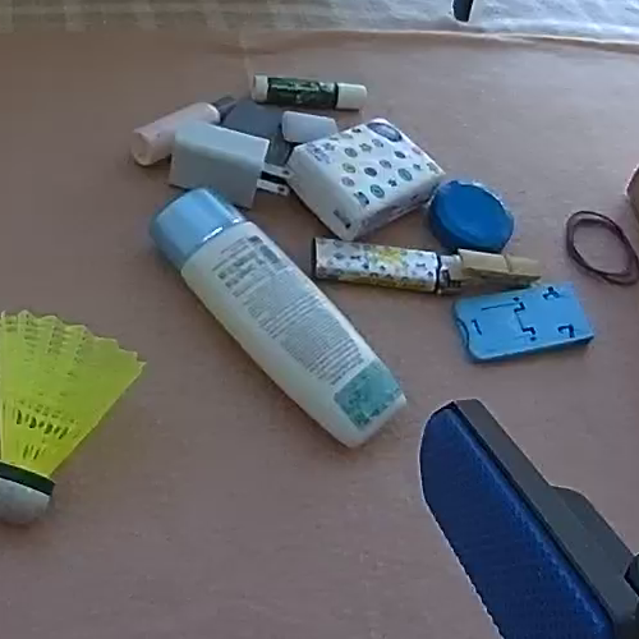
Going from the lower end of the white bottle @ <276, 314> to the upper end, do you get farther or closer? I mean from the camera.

Farther

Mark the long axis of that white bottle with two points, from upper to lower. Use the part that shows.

<170, 201> and <380, 428>

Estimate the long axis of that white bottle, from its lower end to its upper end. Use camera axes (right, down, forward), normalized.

x=-0.67, y=-0.71, z=0.21

